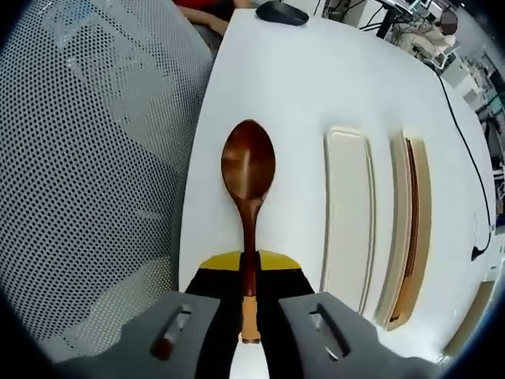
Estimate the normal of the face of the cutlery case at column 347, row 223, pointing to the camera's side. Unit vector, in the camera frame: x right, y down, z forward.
(0.00, -0.19, -0.98)
